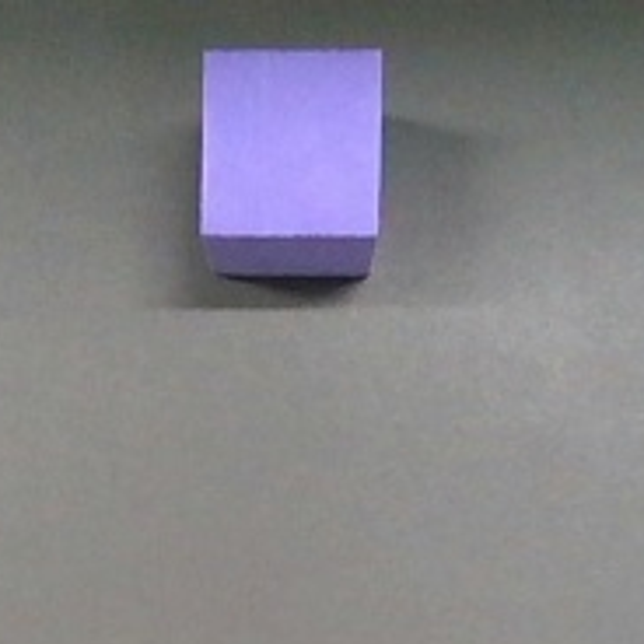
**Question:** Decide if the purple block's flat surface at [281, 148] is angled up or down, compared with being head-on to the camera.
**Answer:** up

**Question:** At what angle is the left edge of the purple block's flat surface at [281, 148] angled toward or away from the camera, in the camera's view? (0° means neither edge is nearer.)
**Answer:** away by 1°

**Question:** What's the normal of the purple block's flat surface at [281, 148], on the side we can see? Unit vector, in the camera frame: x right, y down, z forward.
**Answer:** (0.01, -0.21, -0.98)

